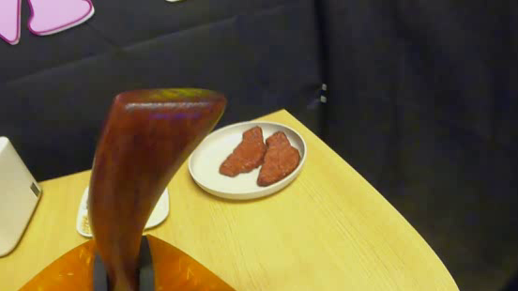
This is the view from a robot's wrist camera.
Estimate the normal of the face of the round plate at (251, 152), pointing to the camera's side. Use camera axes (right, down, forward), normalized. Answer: x=-0.20, y=-0.73, z=-0.66
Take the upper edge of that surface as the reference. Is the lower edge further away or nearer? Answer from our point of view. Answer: Nearer.
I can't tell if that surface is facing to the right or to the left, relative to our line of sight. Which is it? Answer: To the left.
